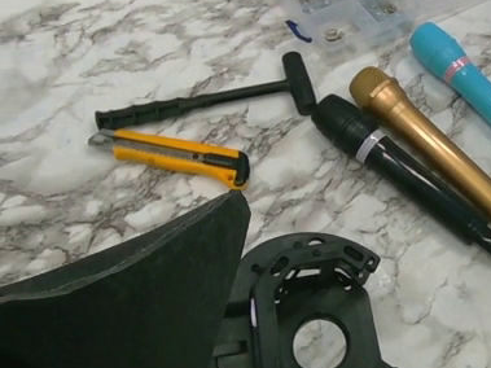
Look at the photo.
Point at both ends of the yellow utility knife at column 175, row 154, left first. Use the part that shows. column 90, row 136 and column 250, row 171
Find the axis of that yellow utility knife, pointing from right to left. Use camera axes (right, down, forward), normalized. x=-0.95, y=-0.22, z=0.23
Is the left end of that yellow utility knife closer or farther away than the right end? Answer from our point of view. farther away
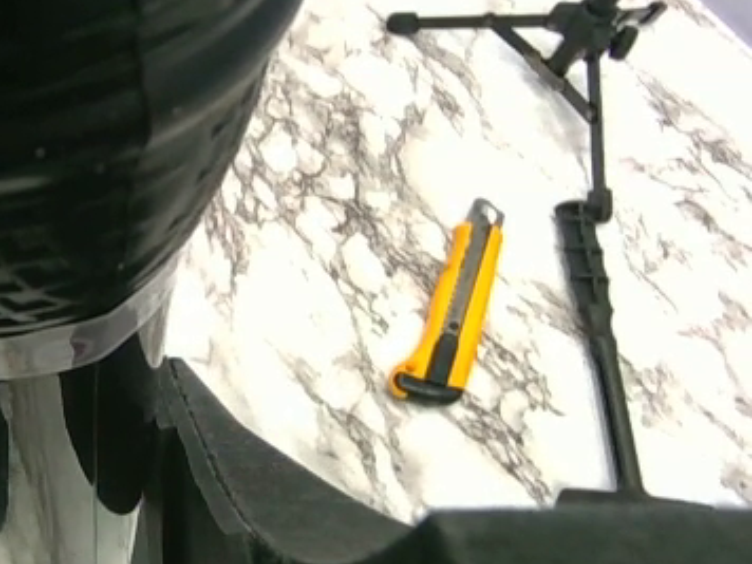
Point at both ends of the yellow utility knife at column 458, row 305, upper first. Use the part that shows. column 492, row 202 and column 424, row 407
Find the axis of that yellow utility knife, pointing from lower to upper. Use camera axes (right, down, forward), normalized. x=0.29, y=-0.78, z=0.55
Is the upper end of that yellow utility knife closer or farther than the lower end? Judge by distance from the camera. farther
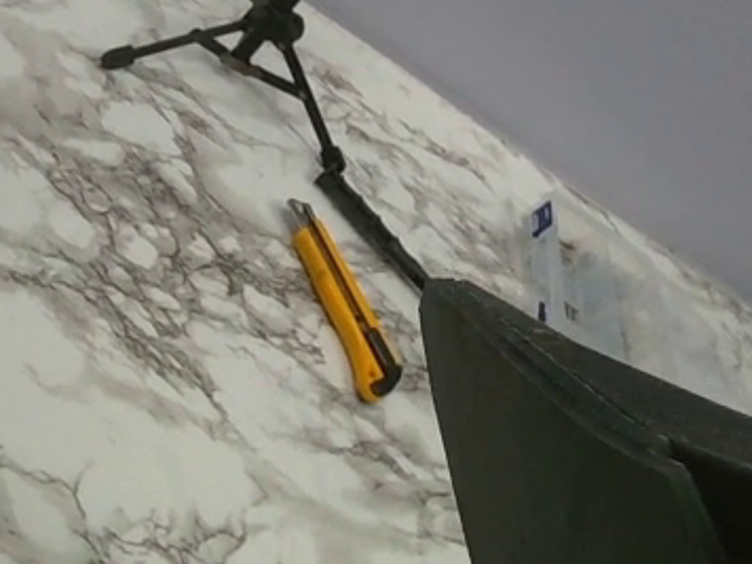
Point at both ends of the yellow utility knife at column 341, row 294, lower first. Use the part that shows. column 391, row 394 and column 292, row 199
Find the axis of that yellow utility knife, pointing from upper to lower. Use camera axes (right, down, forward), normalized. x=0.45, y=0.86, z=-0.24
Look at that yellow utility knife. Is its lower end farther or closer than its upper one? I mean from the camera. closer
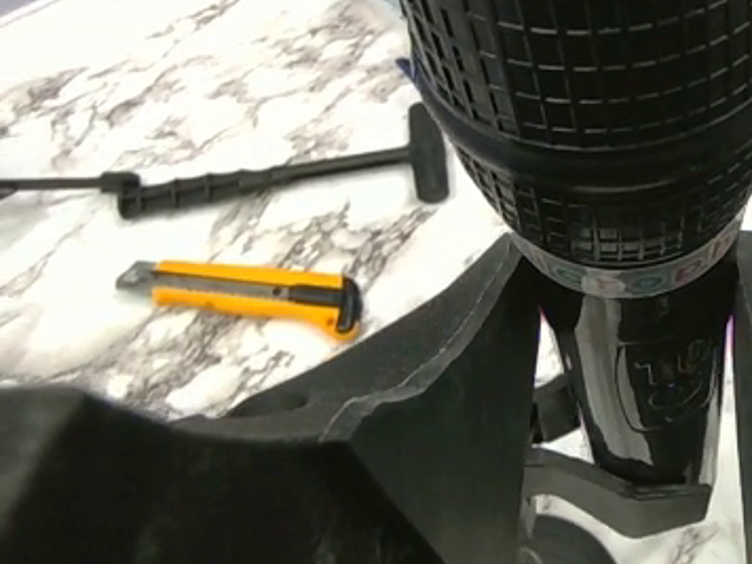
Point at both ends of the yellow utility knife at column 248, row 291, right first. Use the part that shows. column 363, row 306 and column 119, row 275
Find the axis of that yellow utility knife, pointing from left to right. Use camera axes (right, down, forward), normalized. x=0.94, y=0.15, z=-0.31
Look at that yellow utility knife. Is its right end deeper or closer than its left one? closer
